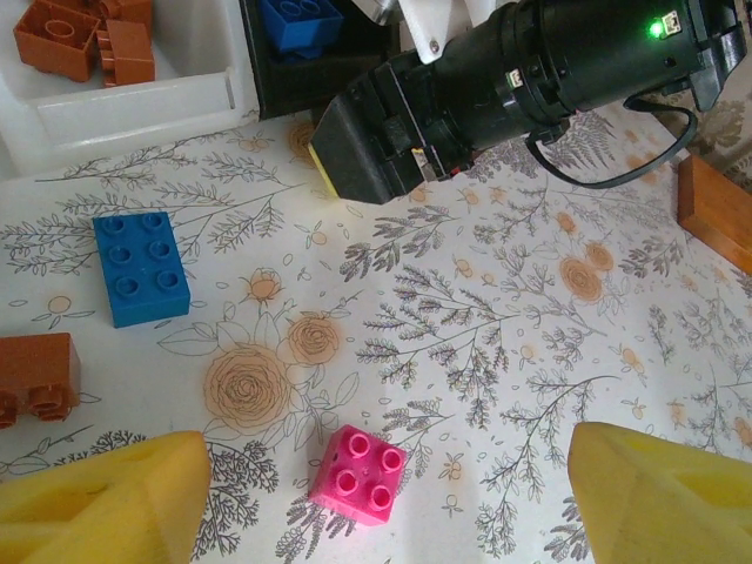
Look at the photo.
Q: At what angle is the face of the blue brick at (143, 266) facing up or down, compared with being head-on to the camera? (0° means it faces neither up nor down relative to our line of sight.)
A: up by 31 degrees
